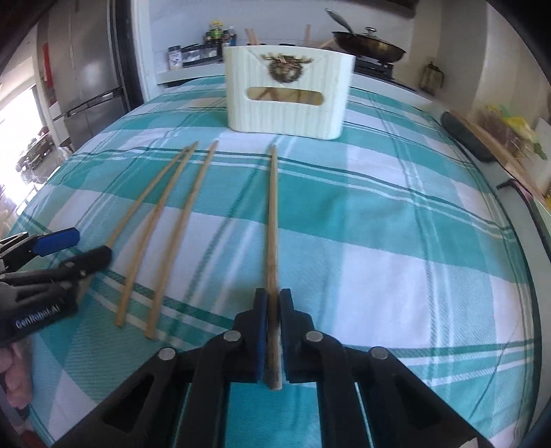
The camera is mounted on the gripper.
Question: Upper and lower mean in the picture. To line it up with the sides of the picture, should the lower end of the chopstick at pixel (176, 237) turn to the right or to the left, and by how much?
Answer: turn it right by 19°

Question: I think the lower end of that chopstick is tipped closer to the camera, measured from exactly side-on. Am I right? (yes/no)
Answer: yes

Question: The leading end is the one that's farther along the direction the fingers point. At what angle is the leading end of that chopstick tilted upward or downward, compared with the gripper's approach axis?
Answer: up by 38°

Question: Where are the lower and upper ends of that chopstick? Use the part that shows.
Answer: (149, 338) and (218, 141)

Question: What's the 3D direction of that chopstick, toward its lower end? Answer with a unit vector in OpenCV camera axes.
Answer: (-0.02, 0.76, -0.65)

